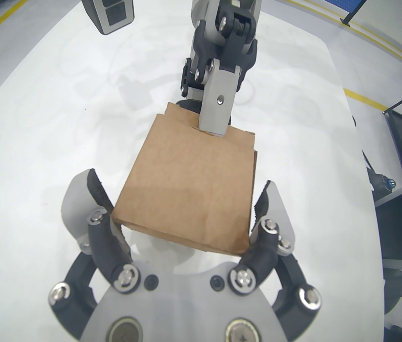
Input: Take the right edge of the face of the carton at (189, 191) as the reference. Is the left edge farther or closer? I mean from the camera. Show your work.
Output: Normal (right, down, forward): (0.26, -0.43, -0.86)
Result: Closer.
